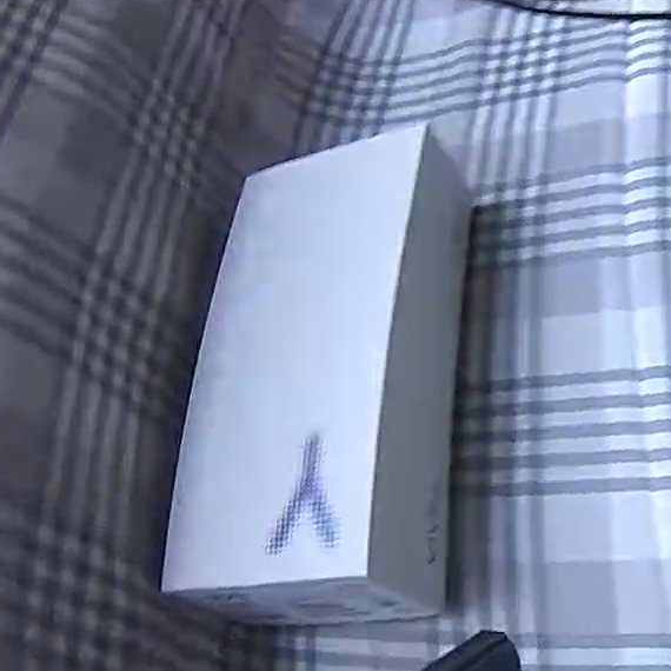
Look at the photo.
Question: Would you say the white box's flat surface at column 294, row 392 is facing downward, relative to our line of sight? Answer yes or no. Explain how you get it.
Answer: Normal (right, down, forward): x=-0.52, y=-0.48, z=-0.70
Result: no

